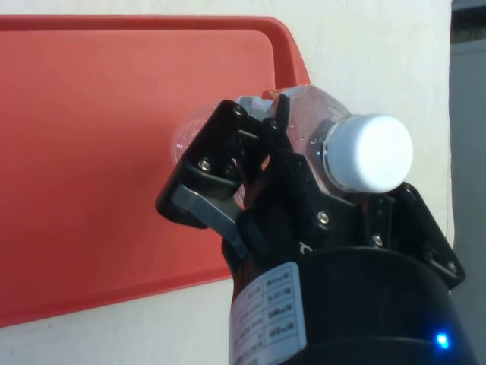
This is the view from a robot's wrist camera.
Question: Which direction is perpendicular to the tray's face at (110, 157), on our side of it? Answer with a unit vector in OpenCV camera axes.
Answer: x=0.38, y=0.11, z=-0.92

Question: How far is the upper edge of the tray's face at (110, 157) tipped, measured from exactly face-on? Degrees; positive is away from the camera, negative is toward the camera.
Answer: -4

